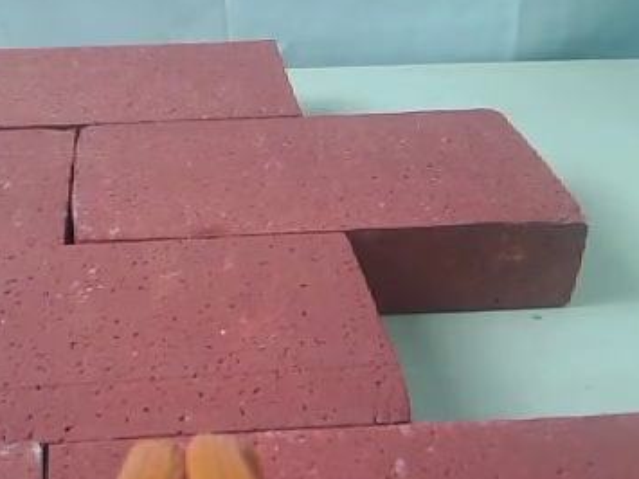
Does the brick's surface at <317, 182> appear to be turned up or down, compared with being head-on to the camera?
up
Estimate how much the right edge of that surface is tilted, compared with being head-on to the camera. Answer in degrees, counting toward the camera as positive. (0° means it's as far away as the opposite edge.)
-7
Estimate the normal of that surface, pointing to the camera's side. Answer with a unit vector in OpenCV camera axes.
x=0.06, y=-0.83, z=-0.55
